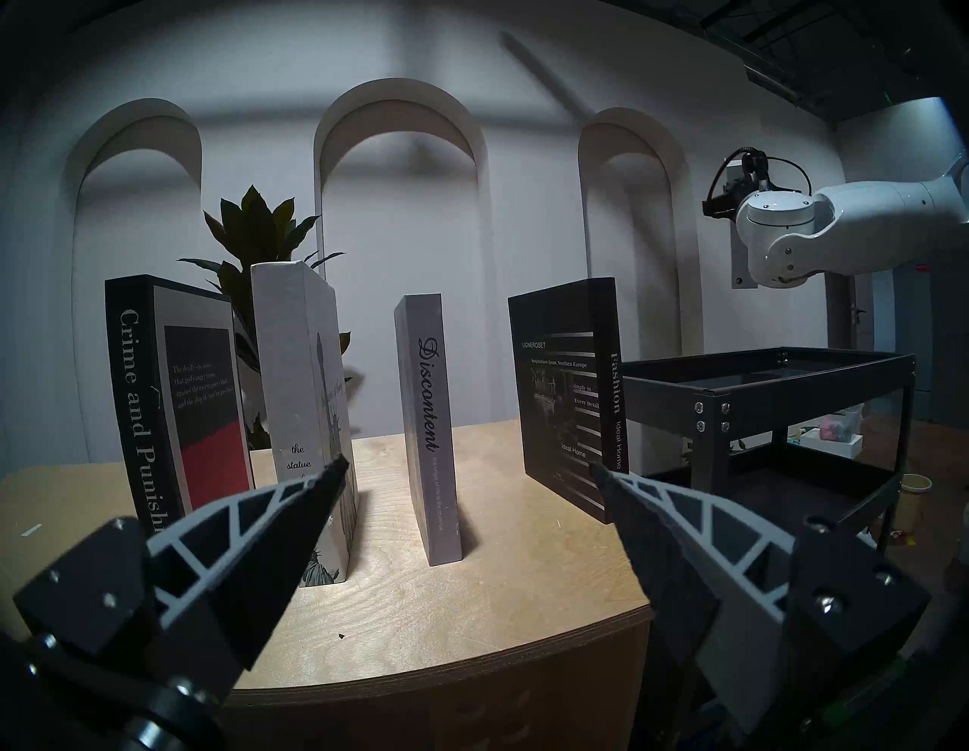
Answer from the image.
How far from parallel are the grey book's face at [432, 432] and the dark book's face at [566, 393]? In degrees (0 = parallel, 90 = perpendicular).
81°
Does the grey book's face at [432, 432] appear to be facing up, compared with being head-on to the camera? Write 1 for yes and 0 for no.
0
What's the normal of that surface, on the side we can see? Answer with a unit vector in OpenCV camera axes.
x=0.25, y=0.10, z=-0.96
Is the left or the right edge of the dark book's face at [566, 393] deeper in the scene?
The left edge
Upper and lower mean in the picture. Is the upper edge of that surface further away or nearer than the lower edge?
Nearer
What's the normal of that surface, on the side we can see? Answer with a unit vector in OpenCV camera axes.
x=-0.91, y=0.15, z=-0.38
